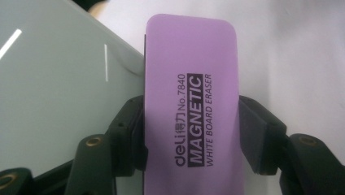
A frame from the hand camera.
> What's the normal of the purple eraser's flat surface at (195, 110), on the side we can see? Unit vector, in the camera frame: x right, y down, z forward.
[0.16, -0.12, -0.98]
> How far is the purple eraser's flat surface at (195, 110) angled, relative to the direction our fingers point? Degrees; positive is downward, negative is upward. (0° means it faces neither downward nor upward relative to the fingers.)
-24
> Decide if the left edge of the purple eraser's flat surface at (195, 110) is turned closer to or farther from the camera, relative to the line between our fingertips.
Closer to the camera.
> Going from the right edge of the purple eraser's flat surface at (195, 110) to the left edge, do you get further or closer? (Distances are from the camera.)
Closer.
